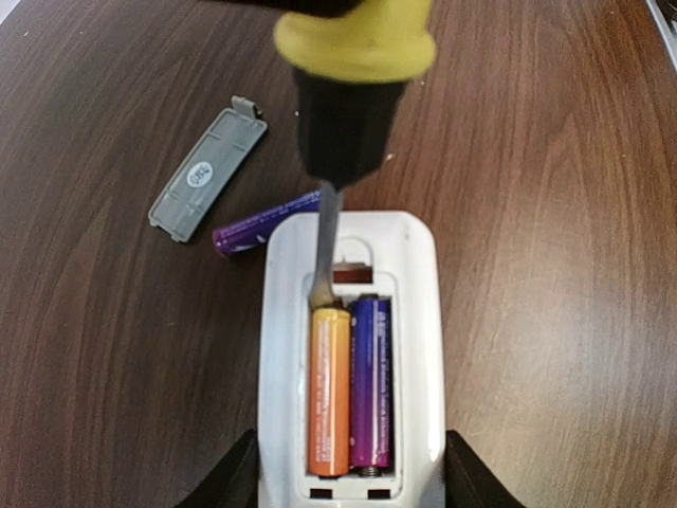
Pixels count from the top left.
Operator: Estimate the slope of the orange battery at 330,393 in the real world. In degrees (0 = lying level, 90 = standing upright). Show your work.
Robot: Ends: lower 326,476; upper 333,310
Axis, upper to lower (right, down, forward): (-0.04, 0.91, -0.40)
Up: (-0.11, -0.28, -0.95)
Result: 8 deg.
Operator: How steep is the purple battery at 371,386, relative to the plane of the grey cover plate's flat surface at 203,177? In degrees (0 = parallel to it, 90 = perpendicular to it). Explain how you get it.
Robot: Ends: lower 372,475; upper 370,296
Axis, upper to lower (right, down, forward): (-0.01, 0.92, -0.38)
Other normal: (-0.13, -0.29, -0.95)
Result: 6 deg.
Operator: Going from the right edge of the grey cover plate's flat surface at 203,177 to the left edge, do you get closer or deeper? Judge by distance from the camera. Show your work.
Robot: Normal (right, down, forward): (-0.13, -0.29, -0.95)
Result: Deeper.
